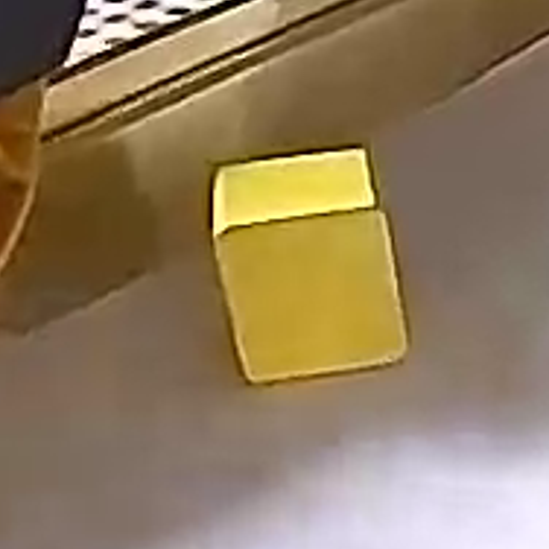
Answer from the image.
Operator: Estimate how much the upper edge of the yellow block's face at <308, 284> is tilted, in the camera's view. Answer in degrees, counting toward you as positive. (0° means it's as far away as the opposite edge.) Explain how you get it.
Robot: Normal (right, down, forward): (-0.02, 0.37, -0.93)
Result: 22
